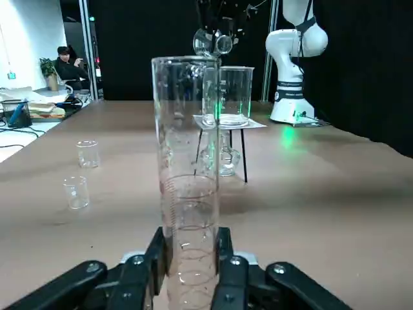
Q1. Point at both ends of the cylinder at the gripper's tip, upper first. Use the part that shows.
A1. <179, 56> and <196, 309>

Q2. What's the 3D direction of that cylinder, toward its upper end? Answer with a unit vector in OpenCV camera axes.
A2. x=-0.04, y=-0.97, z=-0.25

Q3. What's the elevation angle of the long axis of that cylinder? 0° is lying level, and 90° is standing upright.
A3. 83°.

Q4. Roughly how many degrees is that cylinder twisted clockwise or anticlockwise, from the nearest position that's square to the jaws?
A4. Anticlockwise by 2°.

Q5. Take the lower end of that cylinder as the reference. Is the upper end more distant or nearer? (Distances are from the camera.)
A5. Nearer.

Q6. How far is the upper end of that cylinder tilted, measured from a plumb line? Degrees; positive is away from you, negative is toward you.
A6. 6

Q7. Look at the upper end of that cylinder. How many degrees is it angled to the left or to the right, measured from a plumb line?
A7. Left by 3°.

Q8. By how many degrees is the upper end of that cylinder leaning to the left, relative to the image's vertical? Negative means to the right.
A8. 4

